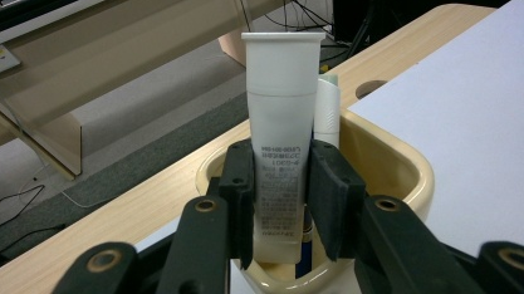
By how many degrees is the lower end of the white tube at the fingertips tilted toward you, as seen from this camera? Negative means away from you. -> -23
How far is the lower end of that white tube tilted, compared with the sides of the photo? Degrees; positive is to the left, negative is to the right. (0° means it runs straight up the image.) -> 2
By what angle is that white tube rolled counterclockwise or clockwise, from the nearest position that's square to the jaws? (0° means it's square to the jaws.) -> 0°.
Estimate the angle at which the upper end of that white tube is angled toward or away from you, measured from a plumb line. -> 21° away.
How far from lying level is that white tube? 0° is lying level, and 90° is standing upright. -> 60°.
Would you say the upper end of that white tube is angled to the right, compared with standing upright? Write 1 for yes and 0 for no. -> 1
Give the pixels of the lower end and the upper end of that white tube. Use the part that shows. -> 276,263 and 283,33
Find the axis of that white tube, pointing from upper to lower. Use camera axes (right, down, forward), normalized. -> (-0.01, 0.94, 0.34)
